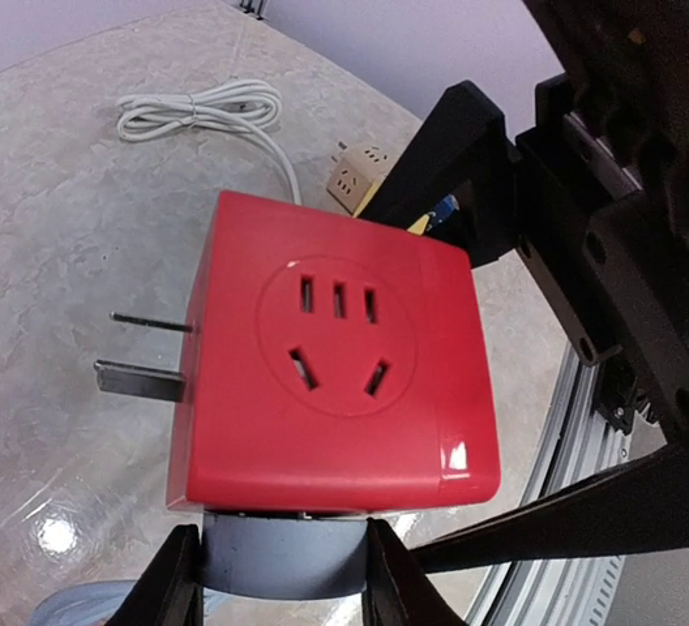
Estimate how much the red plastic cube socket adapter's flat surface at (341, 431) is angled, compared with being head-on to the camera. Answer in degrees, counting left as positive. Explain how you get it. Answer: Normal (right, down, forward): [0.37, -0.43, -0.82]
Result: -23
